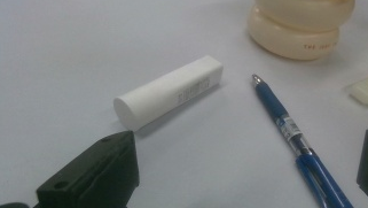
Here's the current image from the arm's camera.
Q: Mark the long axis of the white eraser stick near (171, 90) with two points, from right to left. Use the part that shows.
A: (221, 65) and (119, 118)
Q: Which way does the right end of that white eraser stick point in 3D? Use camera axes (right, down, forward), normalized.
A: (0.71, -0.42, 0.56)
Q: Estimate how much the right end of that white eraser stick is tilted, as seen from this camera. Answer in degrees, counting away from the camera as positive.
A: 35
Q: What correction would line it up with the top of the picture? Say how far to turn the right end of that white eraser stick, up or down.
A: turn it 27 degrees down
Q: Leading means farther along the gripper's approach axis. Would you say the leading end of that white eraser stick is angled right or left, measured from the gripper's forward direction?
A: right
